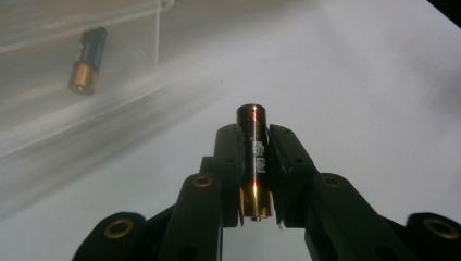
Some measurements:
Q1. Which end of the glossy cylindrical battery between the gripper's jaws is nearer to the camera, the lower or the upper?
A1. lower

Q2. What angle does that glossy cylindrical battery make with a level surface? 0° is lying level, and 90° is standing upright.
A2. 7 degrees

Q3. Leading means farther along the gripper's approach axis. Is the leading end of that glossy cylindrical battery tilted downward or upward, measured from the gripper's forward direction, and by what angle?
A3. up by 55 degrees

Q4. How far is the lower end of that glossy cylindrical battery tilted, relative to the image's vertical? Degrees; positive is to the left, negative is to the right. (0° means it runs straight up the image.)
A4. -2

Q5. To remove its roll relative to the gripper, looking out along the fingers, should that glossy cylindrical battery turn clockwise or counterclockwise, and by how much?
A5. 0 degrees

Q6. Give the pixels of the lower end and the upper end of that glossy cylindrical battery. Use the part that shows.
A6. <255, 220> and <252, 104>

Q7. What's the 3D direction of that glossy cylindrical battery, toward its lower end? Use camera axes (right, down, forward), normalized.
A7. x=0.00, y=0.96, z=-0.29

